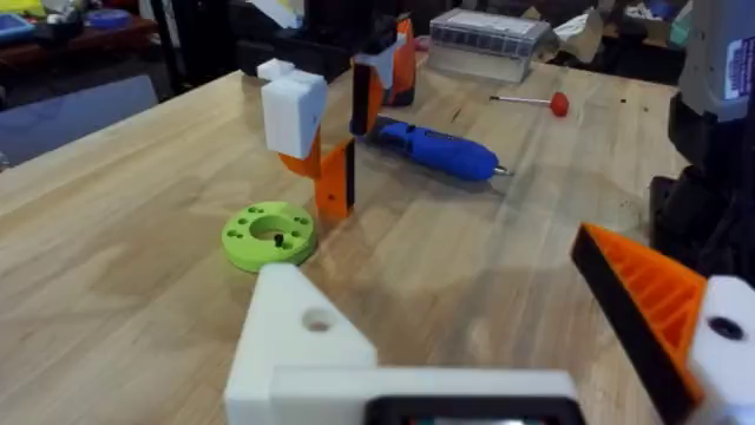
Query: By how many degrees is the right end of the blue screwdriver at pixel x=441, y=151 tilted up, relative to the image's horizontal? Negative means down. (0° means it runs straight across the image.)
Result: -20
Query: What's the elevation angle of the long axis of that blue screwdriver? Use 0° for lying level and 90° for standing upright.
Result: 1 deg
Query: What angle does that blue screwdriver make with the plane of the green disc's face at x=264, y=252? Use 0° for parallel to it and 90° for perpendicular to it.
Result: 0 deg
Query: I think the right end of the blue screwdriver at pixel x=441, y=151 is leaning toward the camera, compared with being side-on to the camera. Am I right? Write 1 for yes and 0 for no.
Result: 1
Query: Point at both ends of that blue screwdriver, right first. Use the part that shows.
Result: x=512, y=176 and x=372, y=126
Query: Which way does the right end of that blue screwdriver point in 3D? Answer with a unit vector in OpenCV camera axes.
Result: x=0.83, y=0.38, z=-0.41
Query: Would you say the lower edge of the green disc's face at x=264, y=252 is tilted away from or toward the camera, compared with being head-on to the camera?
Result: toward
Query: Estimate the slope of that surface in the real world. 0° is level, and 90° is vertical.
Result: 2 deg
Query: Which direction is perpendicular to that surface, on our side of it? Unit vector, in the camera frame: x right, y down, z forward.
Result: x=0.03, y=-0.78, z=-0.63
